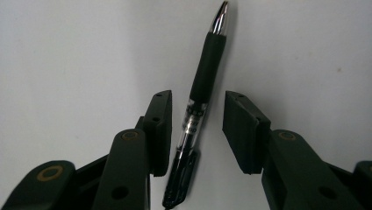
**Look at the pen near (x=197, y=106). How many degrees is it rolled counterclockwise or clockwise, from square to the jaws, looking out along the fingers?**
13° clockwise.

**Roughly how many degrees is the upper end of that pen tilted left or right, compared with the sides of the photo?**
15° right.

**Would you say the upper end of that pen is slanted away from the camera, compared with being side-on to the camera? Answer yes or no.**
No.

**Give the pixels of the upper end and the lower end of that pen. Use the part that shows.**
(x=225, y=1) and (x=170, y=209)

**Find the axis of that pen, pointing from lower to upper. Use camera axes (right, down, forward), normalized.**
x=0.22, y=-0.91, z=-0.35

